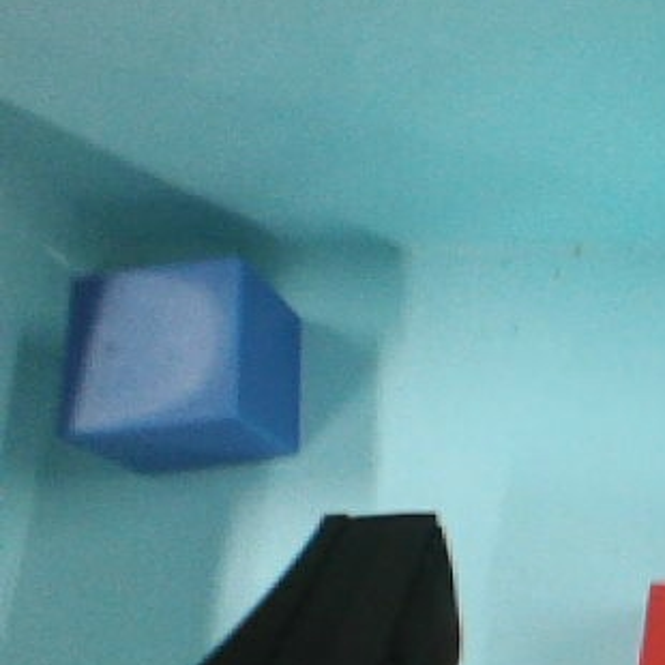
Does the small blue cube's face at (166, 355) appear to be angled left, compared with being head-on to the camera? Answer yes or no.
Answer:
Yes.
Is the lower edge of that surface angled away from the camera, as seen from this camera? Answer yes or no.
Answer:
No.
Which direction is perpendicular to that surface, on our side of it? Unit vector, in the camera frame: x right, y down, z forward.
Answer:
[-0.30, -0.35, -0.89]
